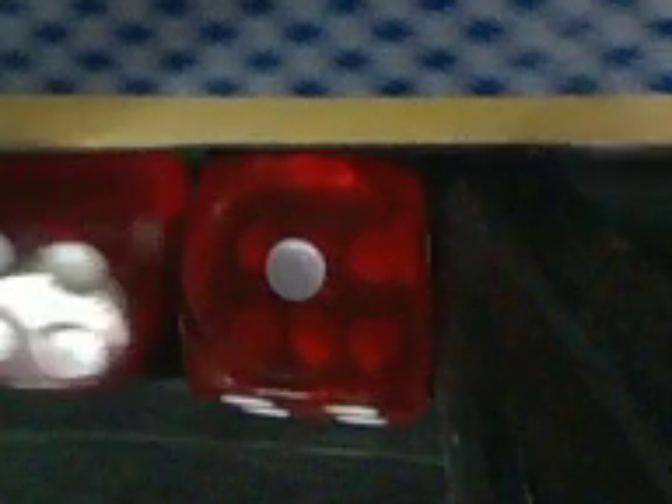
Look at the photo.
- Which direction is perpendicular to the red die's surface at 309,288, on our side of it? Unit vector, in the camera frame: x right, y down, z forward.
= [-0.01, 0.39, -0.92]
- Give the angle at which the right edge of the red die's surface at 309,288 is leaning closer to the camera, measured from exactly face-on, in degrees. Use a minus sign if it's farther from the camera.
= 2
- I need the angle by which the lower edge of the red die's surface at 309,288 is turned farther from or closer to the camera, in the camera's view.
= farther from the camera by 24 deg
